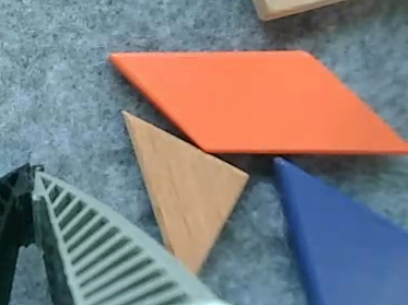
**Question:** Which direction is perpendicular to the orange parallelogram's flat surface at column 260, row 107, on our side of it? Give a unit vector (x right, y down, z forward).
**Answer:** [0.17, 0.00, -0.99]

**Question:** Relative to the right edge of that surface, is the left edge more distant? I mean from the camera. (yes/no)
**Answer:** No

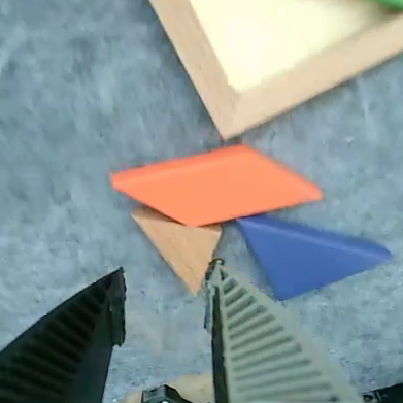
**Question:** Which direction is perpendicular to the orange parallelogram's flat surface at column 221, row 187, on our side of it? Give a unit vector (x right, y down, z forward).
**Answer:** [0.13, 0.49, -0.86]

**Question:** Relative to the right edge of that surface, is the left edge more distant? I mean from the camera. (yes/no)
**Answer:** No

